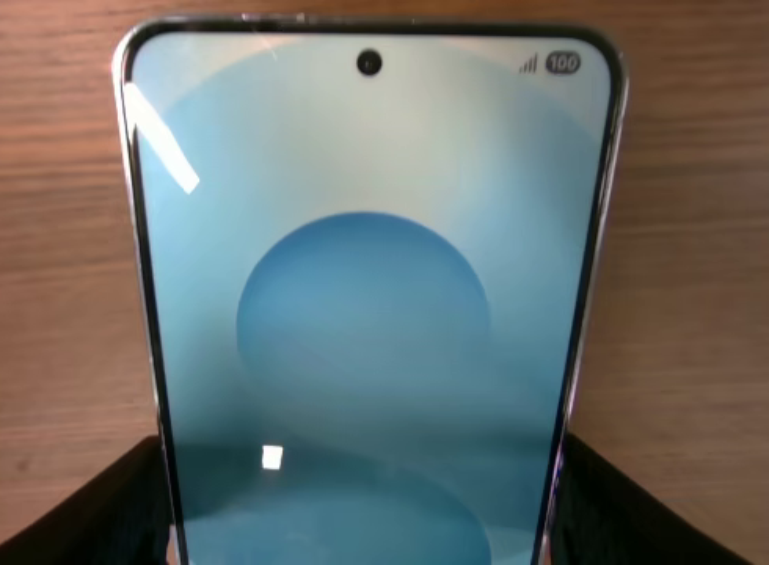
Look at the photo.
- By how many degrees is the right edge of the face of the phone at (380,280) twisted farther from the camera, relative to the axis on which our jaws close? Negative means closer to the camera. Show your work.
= Normal (right, down, forward): (0.04, 0.30, -0.95)
Line between the fingertips: (1.00, 0.01, 0.05)
Result: 0
